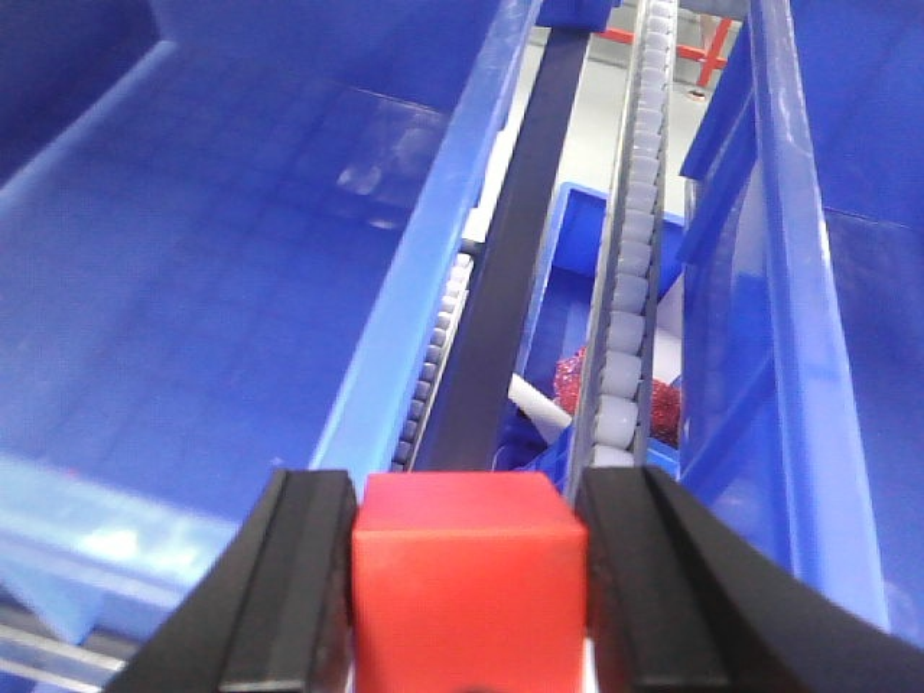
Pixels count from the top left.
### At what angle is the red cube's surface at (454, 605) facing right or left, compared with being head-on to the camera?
3 degrees right

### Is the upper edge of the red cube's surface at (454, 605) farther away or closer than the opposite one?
closer

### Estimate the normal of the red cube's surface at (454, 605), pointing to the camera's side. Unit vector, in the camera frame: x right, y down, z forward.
x=0.06, y=0.18, z=-0.98

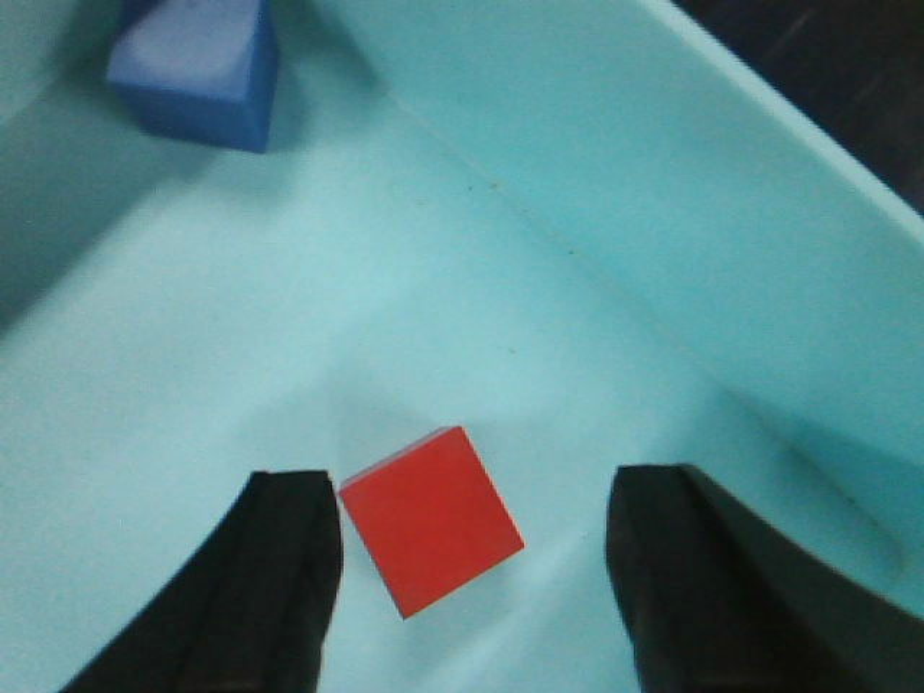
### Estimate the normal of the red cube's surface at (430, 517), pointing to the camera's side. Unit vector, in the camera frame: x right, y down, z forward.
x=0.16, y=-0.20, z=-0.97

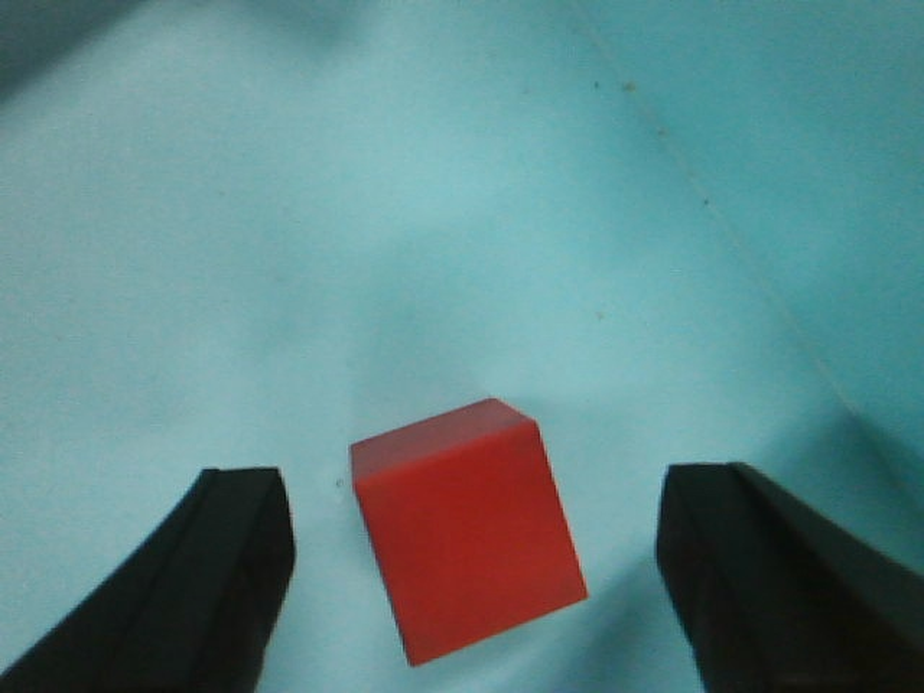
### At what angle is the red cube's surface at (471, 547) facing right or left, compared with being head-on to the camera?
15 degrees right

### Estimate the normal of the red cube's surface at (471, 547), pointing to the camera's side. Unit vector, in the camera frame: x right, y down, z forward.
x=0.24, y=-0.03, z=-0.97

